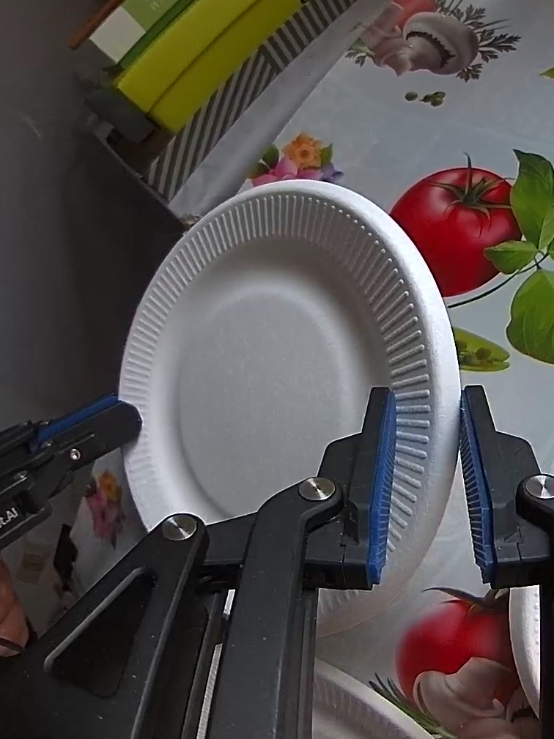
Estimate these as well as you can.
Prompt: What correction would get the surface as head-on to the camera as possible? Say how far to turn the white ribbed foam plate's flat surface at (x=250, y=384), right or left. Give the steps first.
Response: Normal (right, down, forward): [-0.67, -0.15, -0.73]
Result: turn it 45 degrees right

